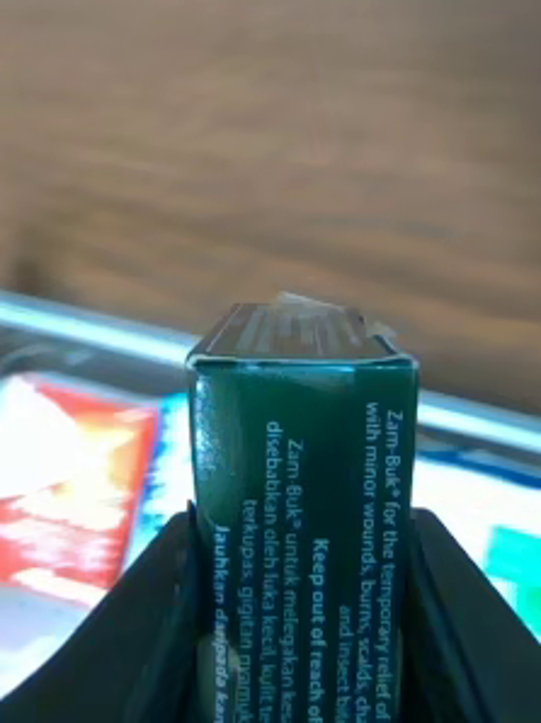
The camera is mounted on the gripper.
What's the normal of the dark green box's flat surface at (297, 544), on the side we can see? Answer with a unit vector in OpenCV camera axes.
(0.02, 0.18, -0.98)

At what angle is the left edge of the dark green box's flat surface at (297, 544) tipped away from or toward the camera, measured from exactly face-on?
Toward by 3°.

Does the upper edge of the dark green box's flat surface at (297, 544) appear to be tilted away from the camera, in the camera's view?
No.

